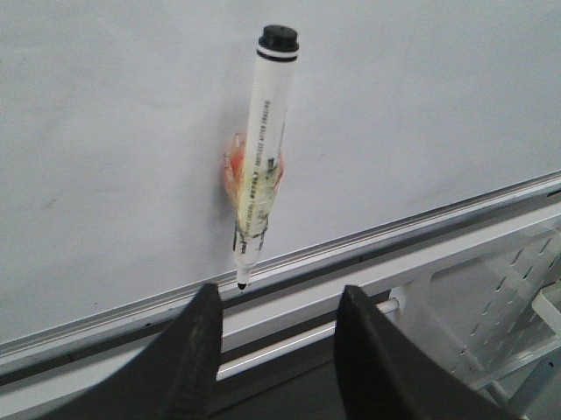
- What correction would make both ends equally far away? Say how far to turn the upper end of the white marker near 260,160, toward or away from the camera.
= Turn it away from the camera by 33°
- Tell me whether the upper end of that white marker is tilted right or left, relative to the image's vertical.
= Right
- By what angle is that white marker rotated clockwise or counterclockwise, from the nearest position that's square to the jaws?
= Clockwise by 6°
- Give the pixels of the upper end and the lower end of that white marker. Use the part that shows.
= 280,25 and 241,288
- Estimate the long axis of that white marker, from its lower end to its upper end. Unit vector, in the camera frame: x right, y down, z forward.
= (0.15, -0.79, -0.59)
